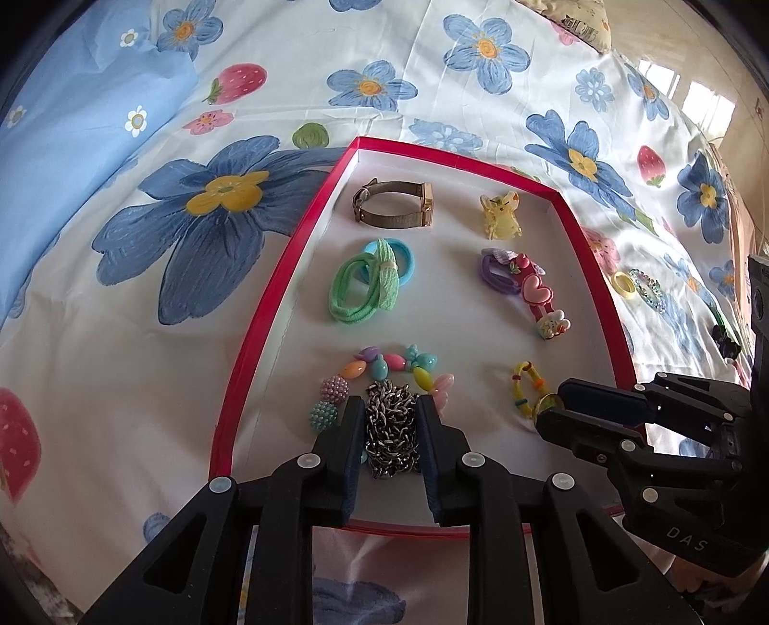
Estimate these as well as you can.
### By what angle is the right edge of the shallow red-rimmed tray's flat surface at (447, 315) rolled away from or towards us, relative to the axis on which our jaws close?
away by 8°

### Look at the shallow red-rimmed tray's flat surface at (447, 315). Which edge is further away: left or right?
right

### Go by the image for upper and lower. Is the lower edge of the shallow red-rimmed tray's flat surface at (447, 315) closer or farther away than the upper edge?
closer

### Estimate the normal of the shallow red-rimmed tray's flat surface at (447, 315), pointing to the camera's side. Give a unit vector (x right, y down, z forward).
x=0.14, y=-0.57, z=-0.81

